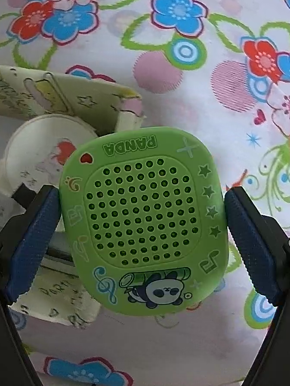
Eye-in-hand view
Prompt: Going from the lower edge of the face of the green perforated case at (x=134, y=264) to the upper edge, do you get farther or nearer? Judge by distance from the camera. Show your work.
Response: Normal (right, down, forward): [-0.01, 0.09, -1.00]
Result: nearer

